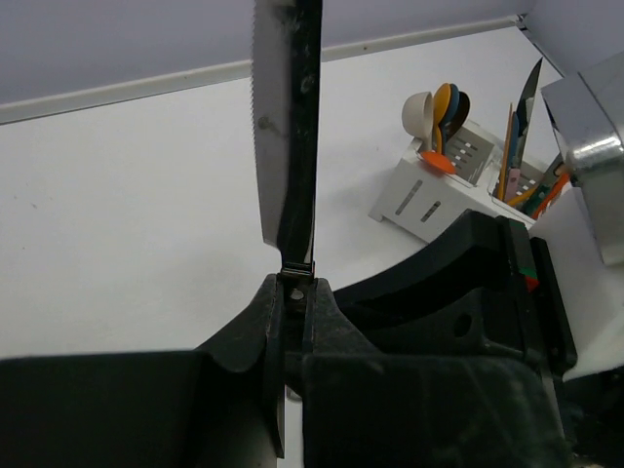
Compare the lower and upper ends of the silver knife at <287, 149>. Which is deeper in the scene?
Lower
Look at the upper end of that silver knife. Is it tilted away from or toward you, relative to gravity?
Away
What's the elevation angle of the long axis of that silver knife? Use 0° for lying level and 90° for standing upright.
63°
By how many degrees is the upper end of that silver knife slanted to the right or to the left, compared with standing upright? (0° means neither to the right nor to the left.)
Left by 12°
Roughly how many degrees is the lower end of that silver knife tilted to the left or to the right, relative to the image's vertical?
Right by 2°
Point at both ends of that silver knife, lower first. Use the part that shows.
<292, 278> and <282, 0>
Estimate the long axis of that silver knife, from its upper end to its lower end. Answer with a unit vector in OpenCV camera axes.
[-0.01, 0.80, 0.61]
